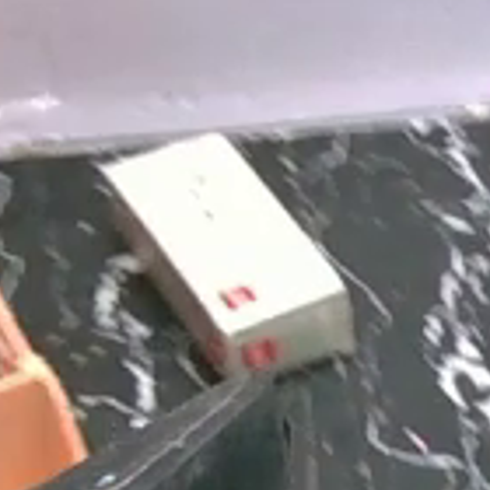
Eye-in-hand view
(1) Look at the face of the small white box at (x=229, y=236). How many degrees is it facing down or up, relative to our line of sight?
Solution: 47 degrees up
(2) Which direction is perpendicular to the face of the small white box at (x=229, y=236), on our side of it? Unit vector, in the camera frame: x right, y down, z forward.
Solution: [-0.03, -0.73, -0.68]
